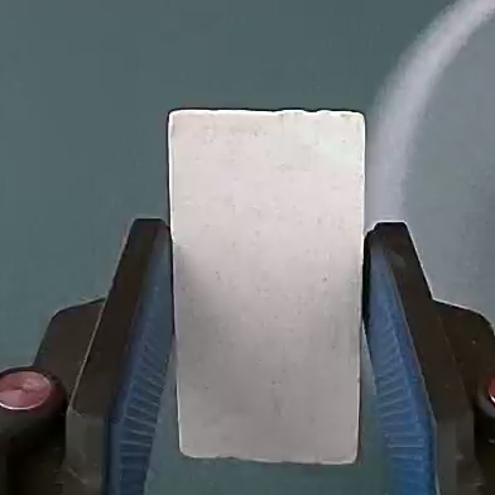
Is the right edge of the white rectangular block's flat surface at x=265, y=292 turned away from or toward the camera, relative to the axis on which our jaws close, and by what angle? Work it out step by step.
Normal (right, down, forward): [-0.14, 0.22, -0.97]
Line between the fingertips: [1.00, 0.01, -0.02]
Result: 7° toward the camera.
